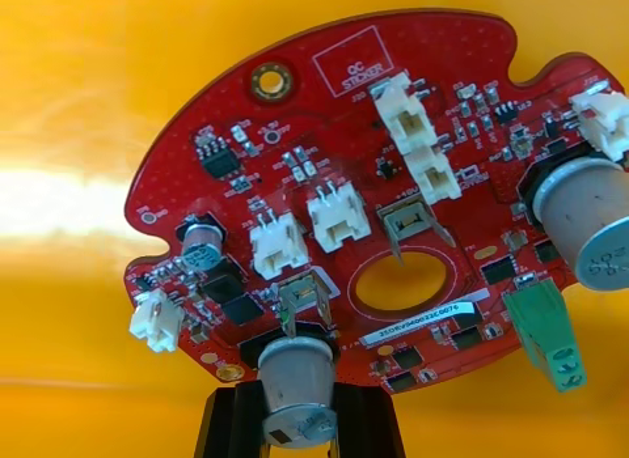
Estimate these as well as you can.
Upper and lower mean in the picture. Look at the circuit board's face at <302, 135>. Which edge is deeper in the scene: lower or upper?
lower
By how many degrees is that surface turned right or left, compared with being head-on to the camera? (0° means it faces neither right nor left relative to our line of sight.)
right by 4 degrees
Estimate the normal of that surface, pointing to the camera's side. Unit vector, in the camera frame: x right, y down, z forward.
x=0.08, y=0.63, z=-0.77
